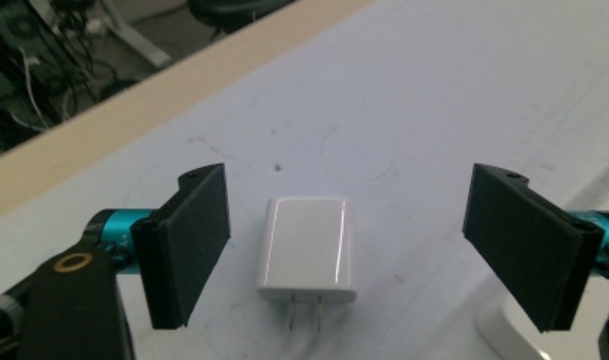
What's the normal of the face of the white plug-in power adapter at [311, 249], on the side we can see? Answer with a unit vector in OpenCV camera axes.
(-0.11, -0.60, -0.80)
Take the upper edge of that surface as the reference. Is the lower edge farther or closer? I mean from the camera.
closer
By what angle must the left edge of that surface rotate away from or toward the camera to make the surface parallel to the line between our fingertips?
turn it 4 degrees toward the camera
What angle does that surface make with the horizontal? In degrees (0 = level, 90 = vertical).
3 degrees
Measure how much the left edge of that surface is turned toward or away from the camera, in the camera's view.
6 degrees away from the camera
